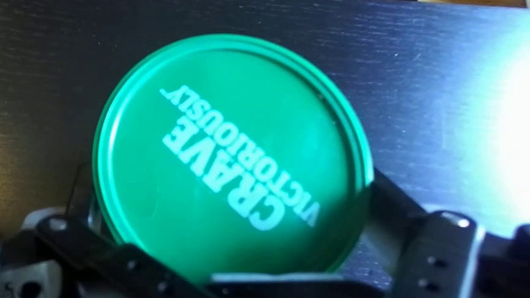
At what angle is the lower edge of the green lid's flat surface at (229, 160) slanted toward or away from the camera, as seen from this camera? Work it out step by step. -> Normal (right, down, forward): (0.26, -0.23, -0.94)
Result: 12 deg toward
